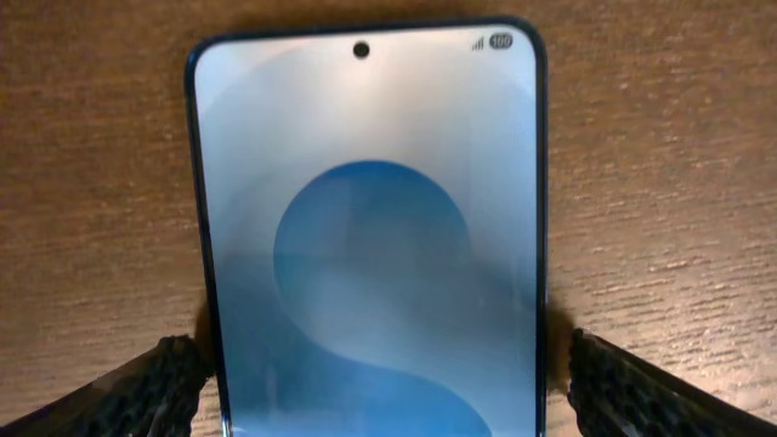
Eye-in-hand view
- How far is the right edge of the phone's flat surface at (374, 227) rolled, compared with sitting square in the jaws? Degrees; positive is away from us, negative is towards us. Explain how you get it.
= Normal (right, down, forward): [0.00, 0.12, -0.99]
Line between the fingertips: [1.00, 0.01, 0.00]
Result: 0
